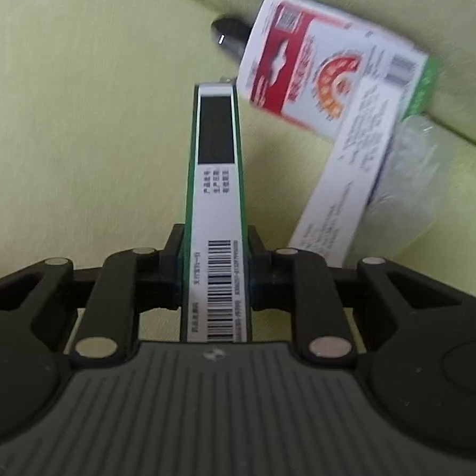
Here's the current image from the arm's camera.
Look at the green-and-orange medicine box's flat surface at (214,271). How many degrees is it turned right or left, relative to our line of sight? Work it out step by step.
Normal (right, down, forward): (-0.01, -0.60, -0.80)
Result: Left by 4°
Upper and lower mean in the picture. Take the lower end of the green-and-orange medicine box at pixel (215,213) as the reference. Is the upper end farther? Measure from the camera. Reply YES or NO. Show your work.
Ends: upper (215,82); lower (214,342)
Axis, lower to upper (right, down, forward): (-0.03, -0.81, 0.58)
Result: YES
